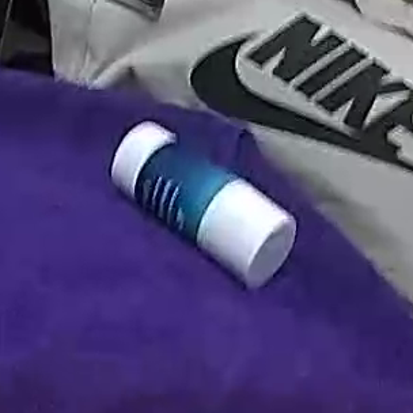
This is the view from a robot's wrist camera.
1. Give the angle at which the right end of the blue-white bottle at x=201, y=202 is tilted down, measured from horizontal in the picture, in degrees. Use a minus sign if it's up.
35
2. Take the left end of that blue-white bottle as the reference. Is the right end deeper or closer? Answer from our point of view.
Closer.
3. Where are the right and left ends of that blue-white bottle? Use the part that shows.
x=283, y=263 and x=116, y=145
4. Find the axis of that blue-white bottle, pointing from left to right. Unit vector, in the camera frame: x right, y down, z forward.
x=0.76, y=0.51, z=-0.39
